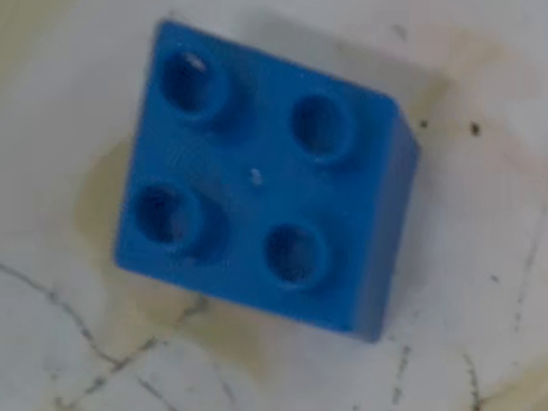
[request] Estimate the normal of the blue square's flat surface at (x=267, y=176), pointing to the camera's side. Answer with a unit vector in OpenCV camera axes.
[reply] x=-0.27, y=-0.19, z=-0.94
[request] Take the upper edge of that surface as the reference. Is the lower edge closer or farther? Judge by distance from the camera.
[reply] Closer
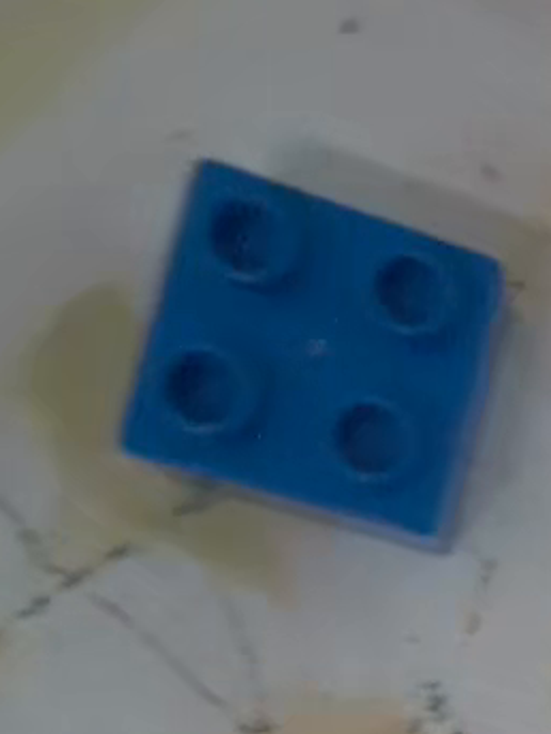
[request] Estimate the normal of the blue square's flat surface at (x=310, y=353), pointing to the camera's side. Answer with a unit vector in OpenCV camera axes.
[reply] x=-0.14, y=-0.23, z=-0.96
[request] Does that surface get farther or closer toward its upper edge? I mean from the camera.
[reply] Farther
